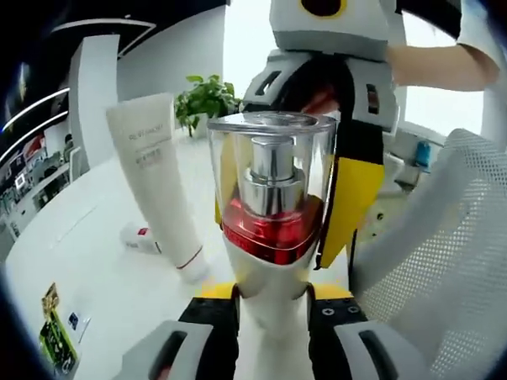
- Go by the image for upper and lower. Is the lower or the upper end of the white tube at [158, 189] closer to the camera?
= Upper.
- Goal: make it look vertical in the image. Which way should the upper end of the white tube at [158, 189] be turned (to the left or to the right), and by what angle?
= Turn it right by 17°.
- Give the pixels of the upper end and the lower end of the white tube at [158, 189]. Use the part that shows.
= [140, 97] and [195, 276]
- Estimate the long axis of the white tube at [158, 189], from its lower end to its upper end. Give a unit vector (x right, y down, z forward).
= x=-0.09, y=-0.89, z=-0.44
